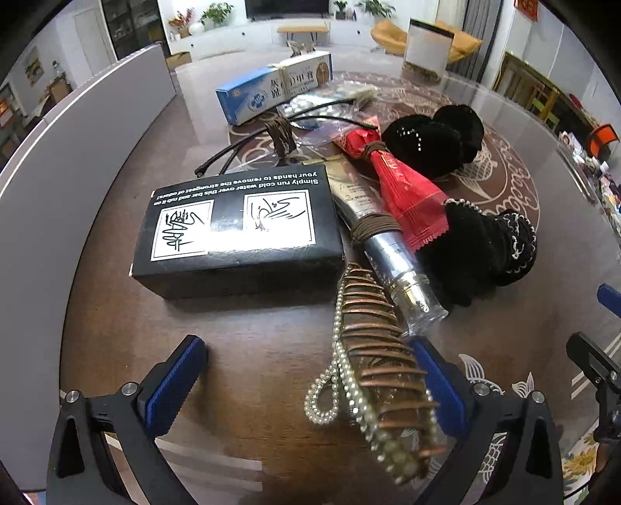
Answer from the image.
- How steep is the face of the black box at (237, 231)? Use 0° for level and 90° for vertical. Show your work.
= Normal (right, down, forward): x=0.02, y=-0.45, z=-0.89
Up: x=0.02, y=-0.48, z=-0.88
Result: 1 deg
